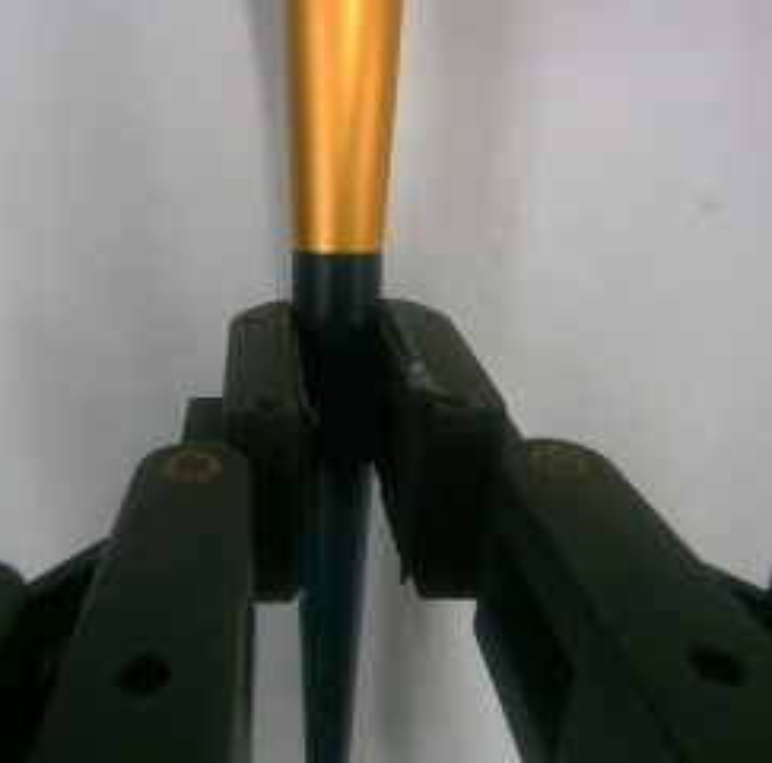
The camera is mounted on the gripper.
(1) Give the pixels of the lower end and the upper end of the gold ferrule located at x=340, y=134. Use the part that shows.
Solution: x=336, y=253 and x=344, y=0
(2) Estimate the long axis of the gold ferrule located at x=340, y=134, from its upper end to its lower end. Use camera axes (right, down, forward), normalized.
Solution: x=-0.06, y=0.93, z=0.36
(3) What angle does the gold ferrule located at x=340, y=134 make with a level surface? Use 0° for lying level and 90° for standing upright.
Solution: 12 deg
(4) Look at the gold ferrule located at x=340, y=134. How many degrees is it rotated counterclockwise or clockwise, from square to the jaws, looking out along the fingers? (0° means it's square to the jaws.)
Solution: 0 deg
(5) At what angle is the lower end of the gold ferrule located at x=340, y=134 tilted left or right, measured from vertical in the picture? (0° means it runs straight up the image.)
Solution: 2 deg left
